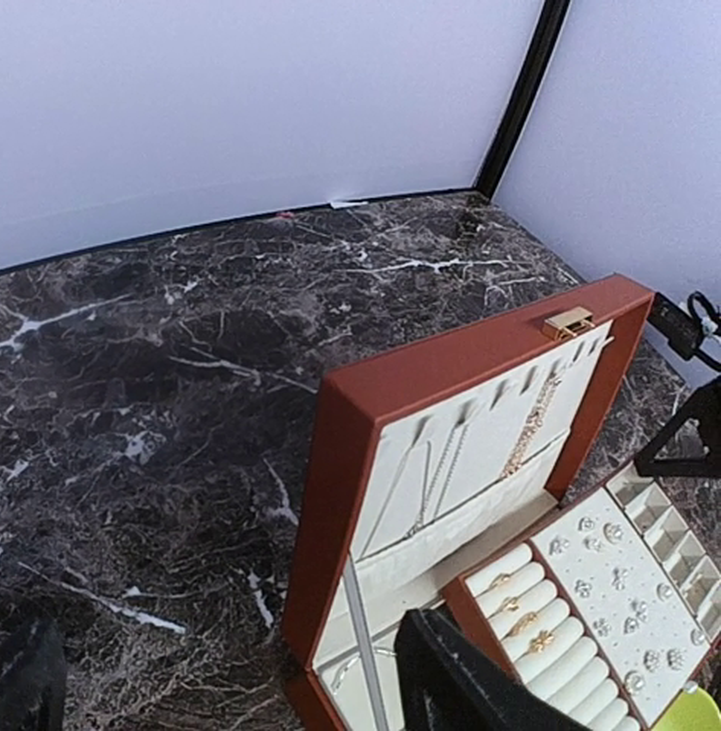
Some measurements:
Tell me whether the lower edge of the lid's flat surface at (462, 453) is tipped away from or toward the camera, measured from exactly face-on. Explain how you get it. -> Normal (right, down, forward): [0.62, 0.48, -0.61]
Result: Away from the camera.
